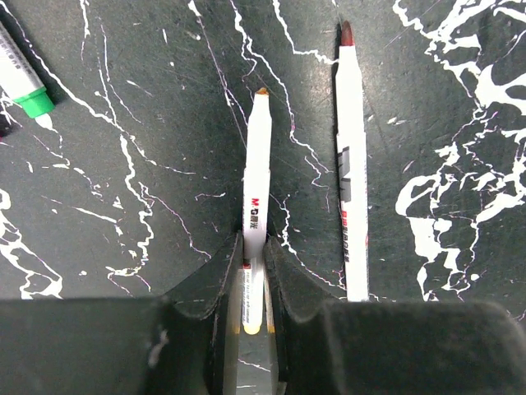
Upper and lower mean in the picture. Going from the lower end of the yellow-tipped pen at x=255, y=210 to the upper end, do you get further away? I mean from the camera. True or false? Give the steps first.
Ends: upper x=260, y=88; lower x=250, y=334
Axis, lower to upper (right, down, forward): [0.05, -0.86, -0.51]
Result: false

